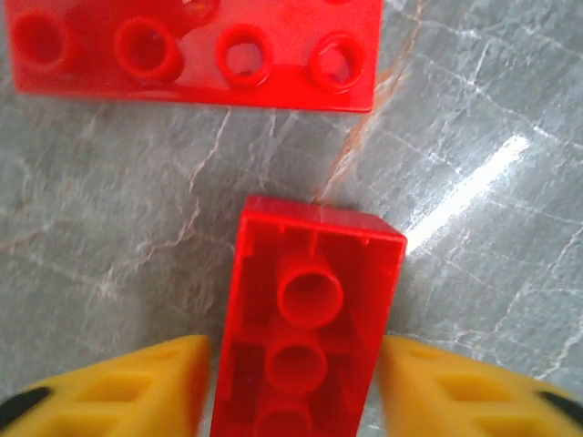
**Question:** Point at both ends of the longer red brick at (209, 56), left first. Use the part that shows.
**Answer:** (4, 47) and (378, 63)

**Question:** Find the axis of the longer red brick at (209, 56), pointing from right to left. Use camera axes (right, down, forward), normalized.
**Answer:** [-1.00, -0.01, -0.10]

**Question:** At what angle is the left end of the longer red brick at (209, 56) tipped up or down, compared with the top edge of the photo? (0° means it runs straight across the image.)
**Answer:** 2 deg up

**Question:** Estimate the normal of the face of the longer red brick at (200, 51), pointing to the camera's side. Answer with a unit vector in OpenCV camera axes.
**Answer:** [0.07, 0.25, -0.97]

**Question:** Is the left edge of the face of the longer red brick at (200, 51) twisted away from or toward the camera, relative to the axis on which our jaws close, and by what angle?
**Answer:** 5 deg toward

